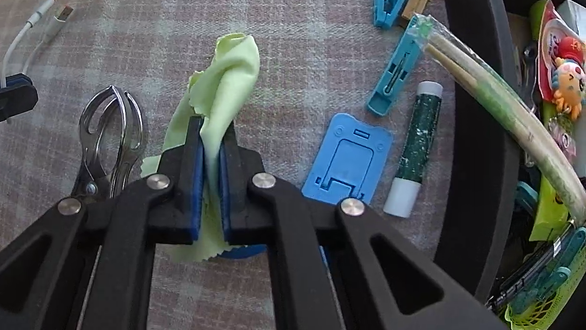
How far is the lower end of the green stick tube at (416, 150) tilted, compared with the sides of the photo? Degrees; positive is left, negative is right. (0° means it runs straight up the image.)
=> 15
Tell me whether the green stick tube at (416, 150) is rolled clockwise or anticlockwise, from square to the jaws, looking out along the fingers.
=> clockwise
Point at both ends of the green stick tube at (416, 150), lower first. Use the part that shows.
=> (394, 216) and (430, 81)
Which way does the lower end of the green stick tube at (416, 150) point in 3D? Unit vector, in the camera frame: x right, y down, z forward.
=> (-0.34, 0.94, 0.01)
